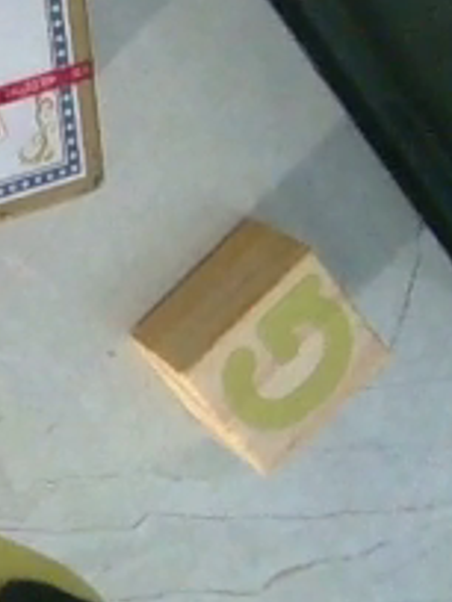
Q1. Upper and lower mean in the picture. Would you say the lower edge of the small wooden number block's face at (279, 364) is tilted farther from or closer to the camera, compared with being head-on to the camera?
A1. farther

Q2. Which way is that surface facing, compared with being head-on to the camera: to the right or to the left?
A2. right

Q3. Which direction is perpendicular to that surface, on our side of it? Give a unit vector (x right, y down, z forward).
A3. (0.62, 0.37, -0.69)

